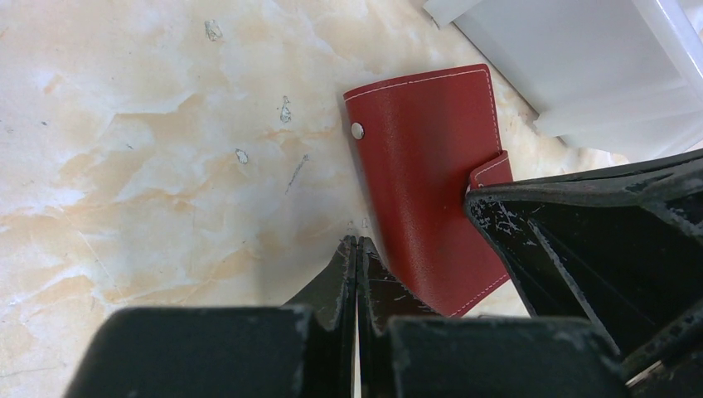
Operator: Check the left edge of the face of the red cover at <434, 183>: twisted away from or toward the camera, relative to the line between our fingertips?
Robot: toward the camera
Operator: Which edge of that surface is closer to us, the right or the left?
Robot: the left edge
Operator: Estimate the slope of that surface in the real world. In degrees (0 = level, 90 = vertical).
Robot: 2°
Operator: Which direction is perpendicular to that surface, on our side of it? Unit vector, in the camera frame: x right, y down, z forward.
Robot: x=0.43, y=0.02, z=-0.90
